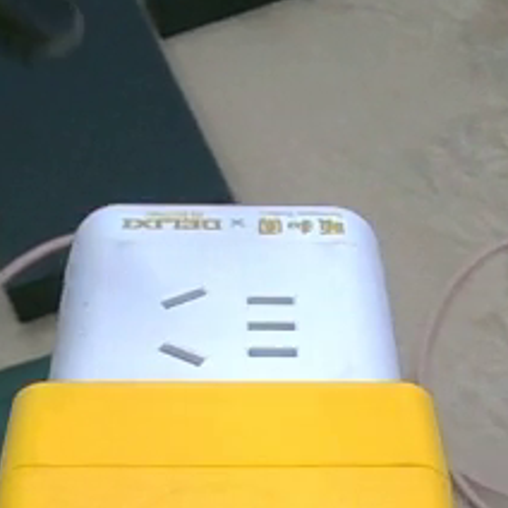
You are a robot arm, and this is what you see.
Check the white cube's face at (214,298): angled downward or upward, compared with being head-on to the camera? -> Up
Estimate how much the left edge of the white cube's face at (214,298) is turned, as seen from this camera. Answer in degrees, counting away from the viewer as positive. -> -3
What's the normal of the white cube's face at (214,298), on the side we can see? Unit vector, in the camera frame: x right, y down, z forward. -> (0.07, -0.74, -0.67)
